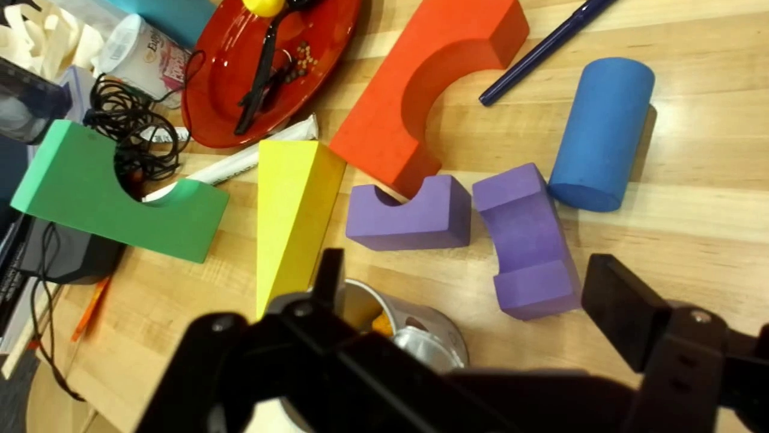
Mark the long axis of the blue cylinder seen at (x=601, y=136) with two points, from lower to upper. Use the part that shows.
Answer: (x=581, y=208) and (x=623, y=58)
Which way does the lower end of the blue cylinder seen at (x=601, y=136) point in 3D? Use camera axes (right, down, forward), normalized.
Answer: x=-0.34, y=0.93, z=-0.16
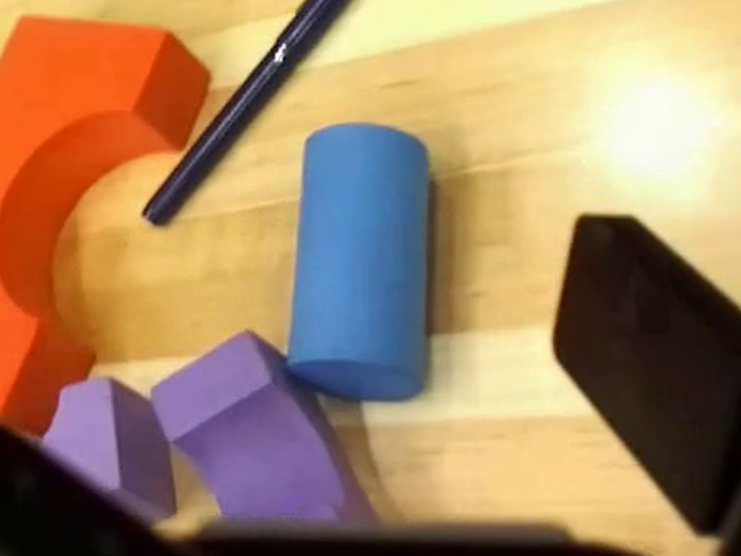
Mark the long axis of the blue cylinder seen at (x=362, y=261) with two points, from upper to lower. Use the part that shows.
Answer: (x=365, y=125) and (x=359, y=400)
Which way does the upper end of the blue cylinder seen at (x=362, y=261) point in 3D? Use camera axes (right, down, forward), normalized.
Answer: x=0.03, y=-0.93, z=0.37
